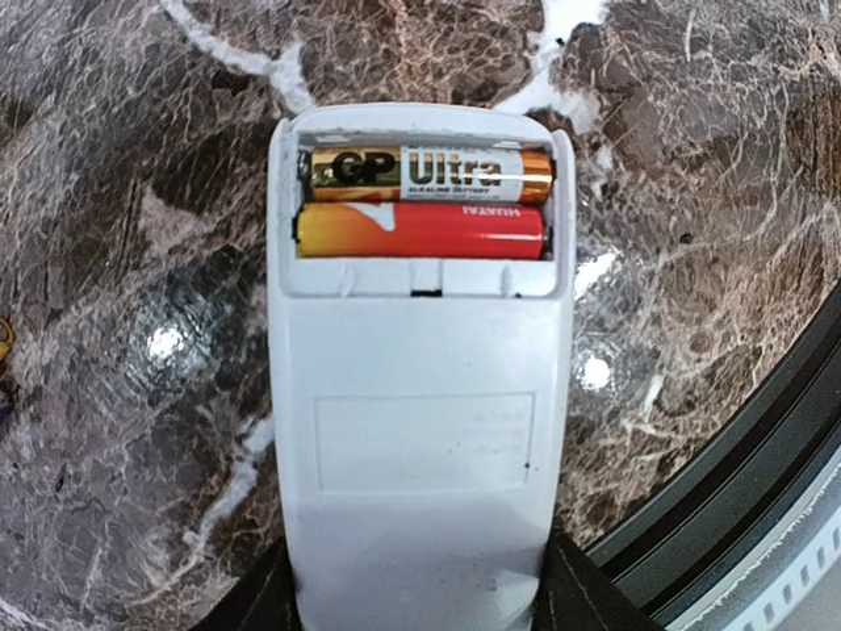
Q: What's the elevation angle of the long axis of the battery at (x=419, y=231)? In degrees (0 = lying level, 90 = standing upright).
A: 1 degree.
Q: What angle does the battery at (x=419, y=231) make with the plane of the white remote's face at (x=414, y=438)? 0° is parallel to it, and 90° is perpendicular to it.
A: 1 degree.
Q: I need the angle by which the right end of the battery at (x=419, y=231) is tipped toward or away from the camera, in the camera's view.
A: 5 degrees away.
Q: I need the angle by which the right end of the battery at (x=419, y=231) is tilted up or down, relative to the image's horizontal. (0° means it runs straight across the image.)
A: 2 degrees down.
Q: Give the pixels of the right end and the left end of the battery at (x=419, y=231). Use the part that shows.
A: (x=544, y=236) and (x=294, y=229)
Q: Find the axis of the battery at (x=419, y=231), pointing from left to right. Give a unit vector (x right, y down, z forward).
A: (1.00, 0.01, 0.09)
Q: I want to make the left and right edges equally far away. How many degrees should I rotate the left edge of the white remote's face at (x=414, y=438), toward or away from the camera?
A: Turn it 5 degrees away from the camera.
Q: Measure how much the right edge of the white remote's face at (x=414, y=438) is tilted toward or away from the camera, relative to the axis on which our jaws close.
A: 5 degrees away.
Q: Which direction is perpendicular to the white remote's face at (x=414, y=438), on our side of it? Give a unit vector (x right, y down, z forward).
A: (0.10, 0.06, -0.99)
